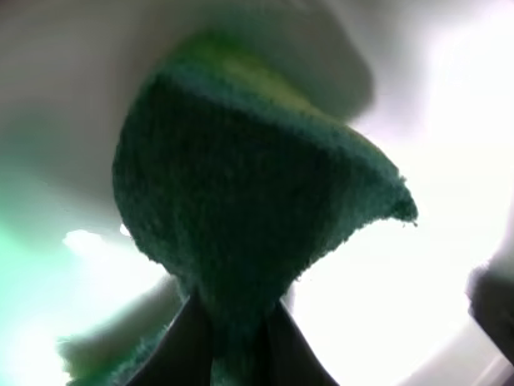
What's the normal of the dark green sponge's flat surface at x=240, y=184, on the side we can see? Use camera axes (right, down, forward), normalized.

[-0.17, 0.01, -0.99]

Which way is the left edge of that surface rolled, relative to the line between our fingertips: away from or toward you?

away

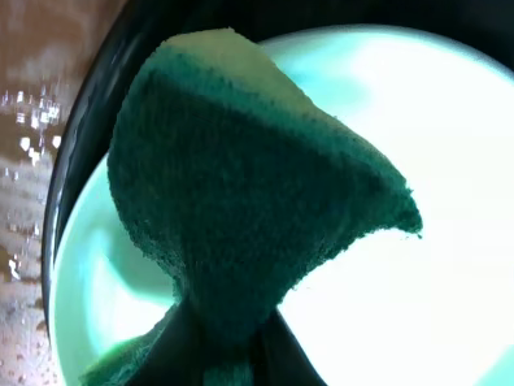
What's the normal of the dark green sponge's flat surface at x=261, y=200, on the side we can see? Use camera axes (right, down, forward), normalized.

[-0.03, 0.11, -0.99]

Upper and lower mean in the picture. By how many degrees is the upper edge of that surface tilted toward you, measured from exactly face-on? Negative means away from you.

7

